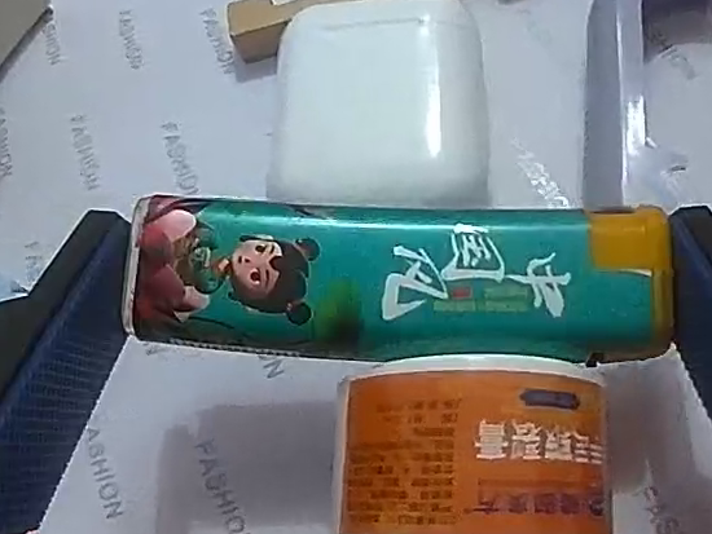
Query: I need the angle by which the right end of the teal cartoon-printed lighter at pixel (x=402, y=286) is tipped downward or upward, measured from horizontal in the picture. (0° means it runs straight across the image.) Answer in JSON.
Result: {"direction": "down", "degrees": 2}
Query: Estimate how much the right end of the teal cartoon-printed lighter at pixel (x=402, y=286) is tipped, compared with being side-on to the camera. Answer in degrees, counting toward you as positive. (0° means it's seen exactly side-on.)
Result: 3
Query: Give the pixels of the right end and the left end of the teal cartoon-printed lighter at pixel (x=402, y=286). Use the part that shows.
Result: (x=677, y=285) and (x=127, y=264)
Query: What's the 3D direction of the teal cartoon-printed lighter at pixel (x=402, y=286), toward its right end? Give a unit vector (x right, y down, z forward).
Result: (0.99, 0.05, -0.10)
